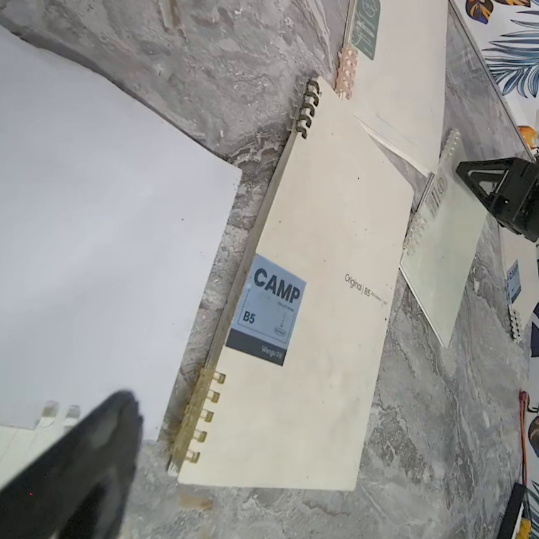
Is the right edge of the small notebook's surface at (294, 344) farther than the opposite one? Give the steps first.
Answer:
Normal (right, down, forward): (0.68, 0.06, -0.73)
Result: Yes.
